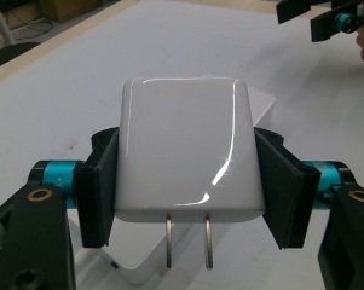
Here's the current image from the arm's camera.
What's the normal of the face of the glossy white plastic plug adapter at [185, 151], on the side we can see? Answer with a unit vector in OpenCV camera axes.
[0.03, -0.39, -0.92]
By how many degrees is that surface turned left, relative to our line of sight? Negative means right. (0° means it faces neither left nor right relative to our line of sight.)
-3
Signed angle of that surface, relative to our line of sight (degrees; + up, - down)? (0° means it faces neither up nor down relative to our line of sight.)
22
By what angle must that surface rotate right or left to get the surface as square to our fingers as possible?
turn it right by 3°
